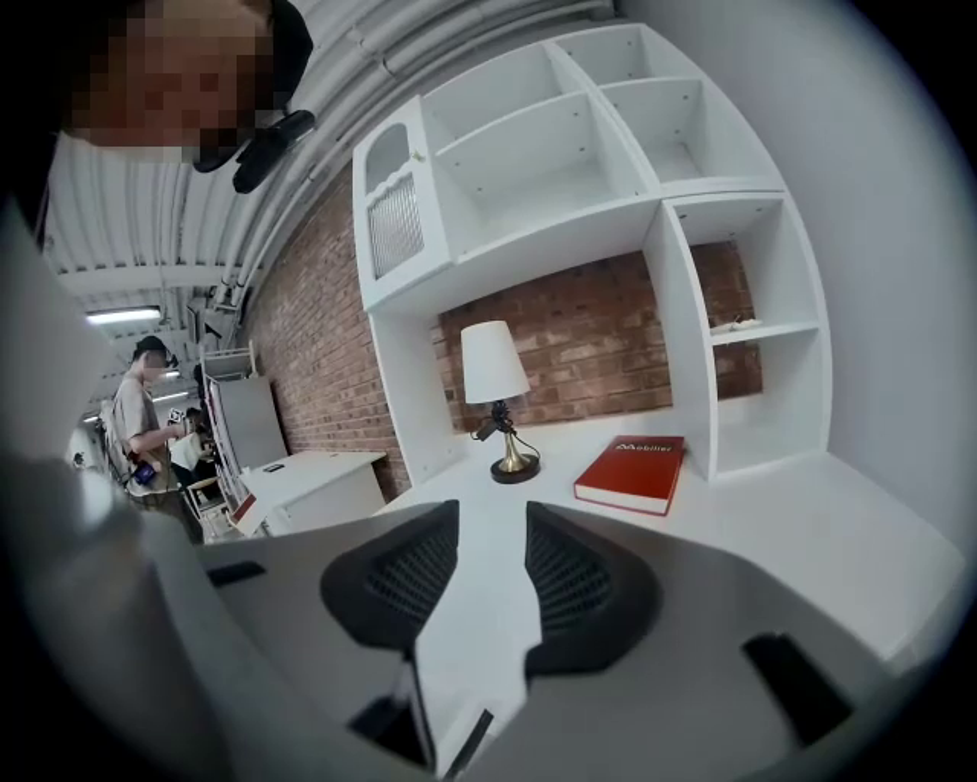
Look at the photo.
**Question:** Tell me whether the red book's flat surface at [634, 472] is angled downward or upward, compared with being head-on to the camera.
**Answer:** up

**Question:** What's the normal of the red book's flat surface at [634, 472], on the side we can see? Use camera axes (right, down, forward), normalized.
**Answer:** [-0.23, -0.97, -0.11]

